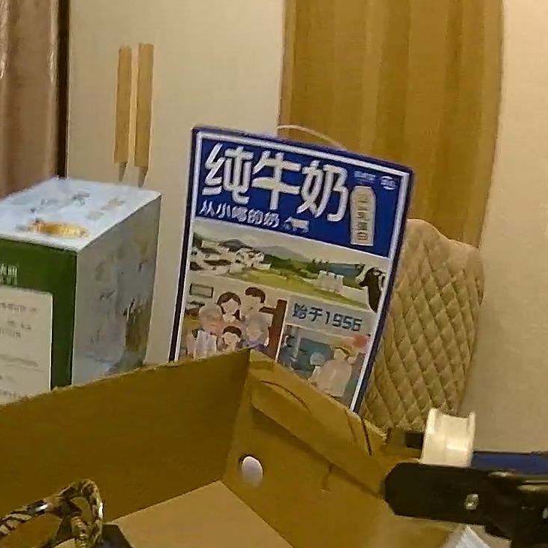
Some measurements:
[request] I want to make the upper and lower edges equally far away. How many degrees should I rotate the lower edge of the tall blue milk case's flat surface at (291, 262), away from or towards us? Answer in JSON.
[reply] {"turn": "towards", "degrees": 14}
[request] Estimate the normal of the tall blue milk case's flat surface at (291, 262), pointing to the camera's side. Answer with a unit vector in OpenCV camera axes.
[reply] x=-0.04, y=0.26, z=-0.96
